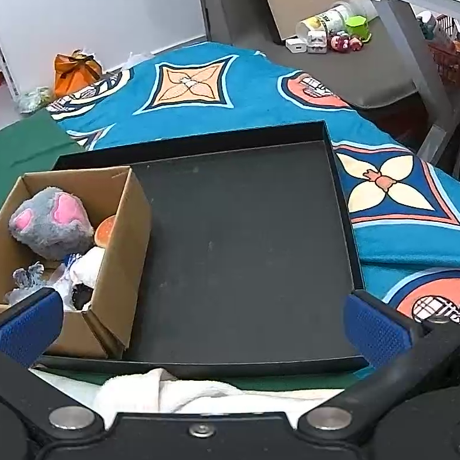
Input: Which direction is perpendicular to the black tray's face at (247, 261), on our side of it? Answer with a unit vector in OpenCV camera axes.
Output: x=-0.13, y=-0.66, z=-0.74
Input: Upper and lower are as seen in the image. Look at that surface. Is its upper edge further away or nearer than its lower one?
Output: Further away
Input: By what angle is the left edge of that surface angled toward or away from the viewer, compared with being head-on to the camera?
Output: Away from the viewer by 7 degrees
